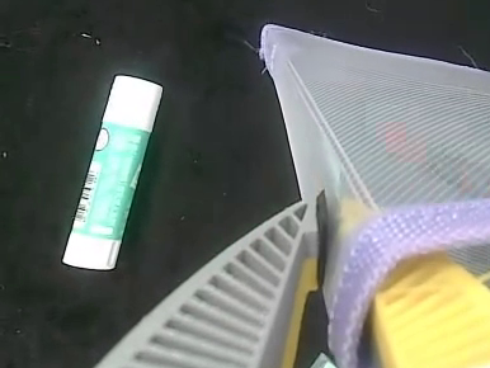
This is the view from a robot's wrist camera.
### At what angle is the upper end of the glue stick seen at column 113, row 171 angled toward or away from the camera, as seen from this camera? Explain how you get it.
Ends: upper column 141, row 79; lower column 84, row 268
Axis, lower to upper (right, down, forward): (0.24, -0.97, -0.04)
Result: Toward by 4°

